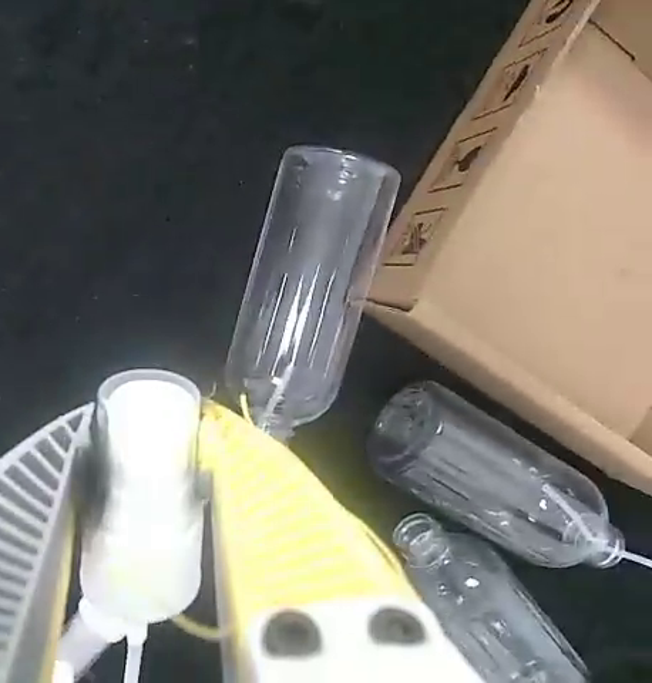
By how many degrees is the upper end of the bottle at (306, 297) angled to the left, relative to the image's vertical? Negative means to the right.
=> -16
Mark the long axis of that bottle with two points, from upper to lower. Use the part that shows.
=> (348, 152) and (266, 435)
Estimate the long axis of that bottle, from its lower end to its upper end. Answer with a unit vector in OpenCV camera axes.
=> (0.27, -0.96, -0.04)
